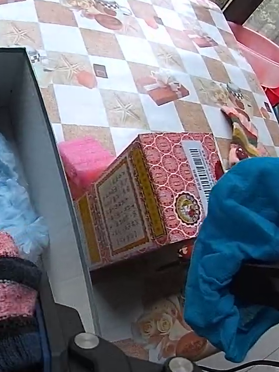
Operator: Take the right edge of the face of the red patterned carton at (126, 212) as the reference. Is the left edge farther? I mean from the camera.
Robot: yes
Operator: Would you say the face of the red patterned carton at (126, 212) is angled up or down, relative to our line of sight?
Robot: down
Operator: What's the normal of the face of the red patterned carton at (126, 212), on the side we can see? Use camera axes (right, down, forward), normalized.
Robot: (-0.81, 0.09, -0.58)
